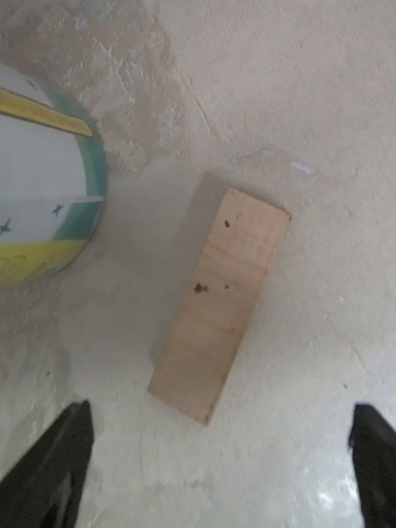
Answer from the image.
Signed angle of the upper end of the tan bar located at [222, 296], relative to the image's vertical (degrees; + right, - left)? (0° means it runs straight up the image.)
23

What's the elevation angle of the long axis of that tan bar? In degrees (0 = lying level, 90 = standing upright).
0°

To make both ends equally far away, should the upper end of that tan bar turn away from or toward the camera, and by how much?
turn it away from the camera by 16°

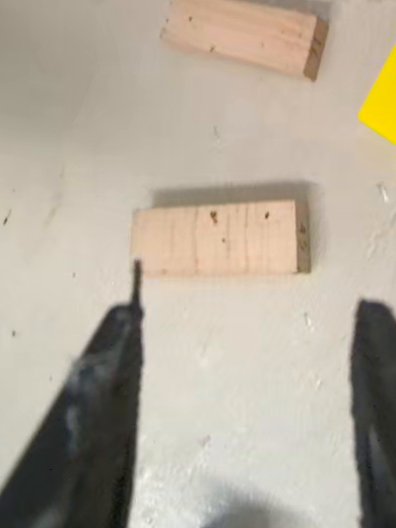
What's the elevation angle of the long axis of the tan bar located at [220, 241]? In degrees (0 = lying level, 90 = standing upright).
0°

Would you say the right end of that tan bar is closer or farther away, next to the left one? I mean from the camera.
closer

